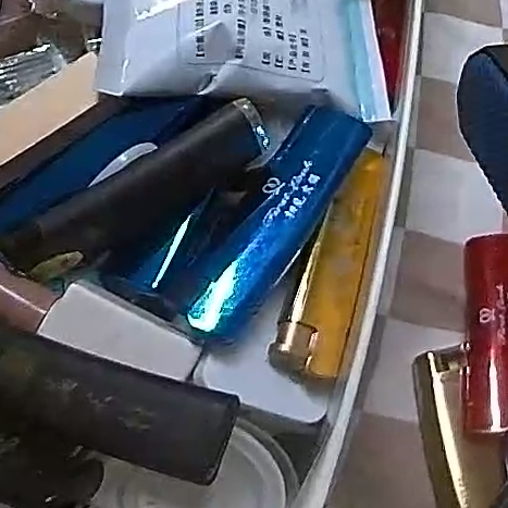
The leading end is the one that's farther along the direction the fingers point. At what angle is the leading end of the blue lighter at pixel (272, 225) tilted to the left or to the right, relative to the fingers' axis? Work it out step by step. Ends: upper (344, 112); lower (194, 333)
Axis, lower to upper (right, down, forward): x=0.51, y=-0.80, z=0.32
Fingers: x=-0.10, y=-0.75, z=0.65
Result: to the right by 37°
